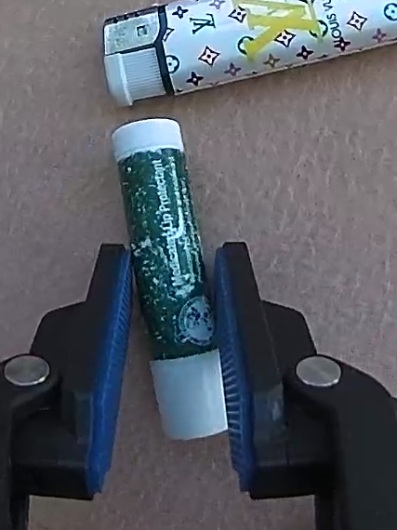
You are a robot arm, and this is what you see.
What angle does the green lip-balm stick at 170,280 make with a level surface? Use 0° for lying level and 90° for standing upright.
5°

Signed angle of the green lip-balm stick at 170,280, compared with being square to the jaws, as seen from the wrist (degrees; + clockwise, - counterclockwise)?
-11

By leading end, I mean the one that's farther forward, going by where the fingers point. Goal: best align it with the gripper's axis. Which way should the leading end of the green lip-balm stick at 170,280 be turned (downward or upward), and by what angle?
turn it 63° down

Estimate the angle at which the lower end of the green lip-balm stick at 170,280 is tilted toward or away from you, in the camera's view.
5° away

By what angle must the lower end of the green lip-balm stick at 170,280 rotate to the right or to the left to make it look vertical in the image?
turn it 10° left

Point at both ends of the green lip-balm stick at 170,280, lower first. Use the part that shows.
200,439 and 142,119

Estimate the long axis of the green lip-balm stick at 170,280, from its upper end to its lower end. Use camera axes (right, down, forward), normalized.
x=0.18, y=0.98, z=0.06

